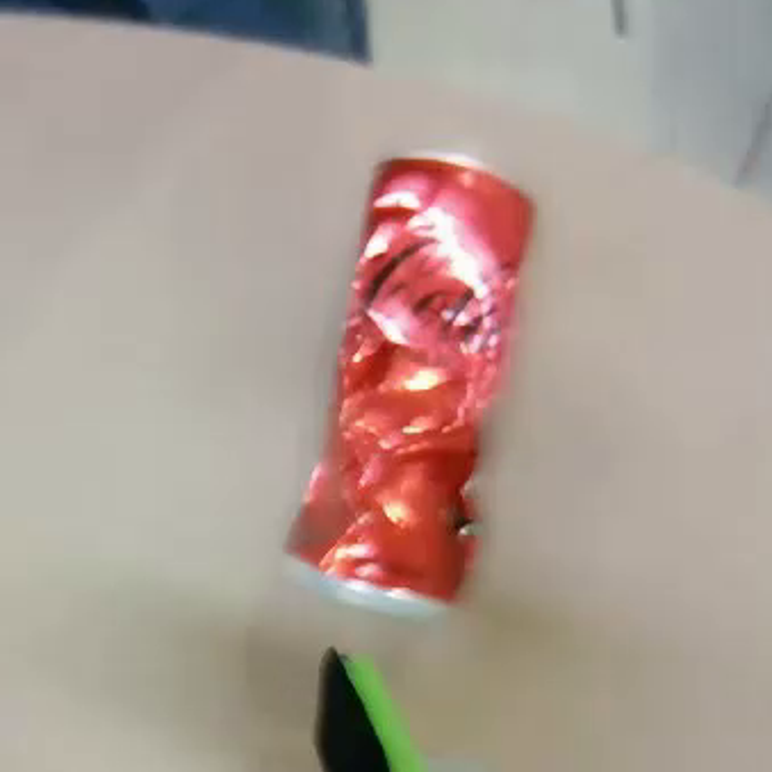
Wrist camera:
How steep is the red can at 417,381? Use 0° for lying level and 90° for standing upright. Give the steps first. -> Ends: upper 452,156; lower 365,602
Axis, lower to upper (right, down, forward): [0.21, -0.97, 0.09]
Up: [0.01, -0.12, -0.99]
Result: 2°
